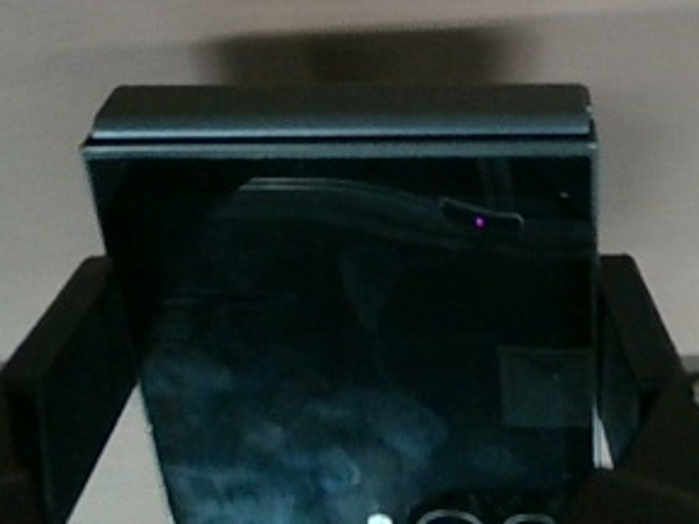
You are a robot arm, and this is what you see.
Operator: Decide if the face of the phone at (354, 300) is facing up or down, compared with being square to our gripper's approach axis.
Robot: down
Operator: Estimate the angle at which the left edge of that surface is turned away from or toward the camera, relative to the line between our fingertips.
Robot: away by 6°
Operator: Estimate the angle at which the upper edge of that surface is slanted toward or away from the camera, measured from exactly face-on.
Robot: toward by 41°
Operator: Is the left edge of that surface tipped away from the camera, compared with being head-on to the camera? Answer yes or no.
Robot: yes
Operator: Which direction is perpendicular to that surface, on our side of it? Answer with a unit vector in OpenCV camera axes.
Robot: x=-0.15, y=0.62, z=-0.77
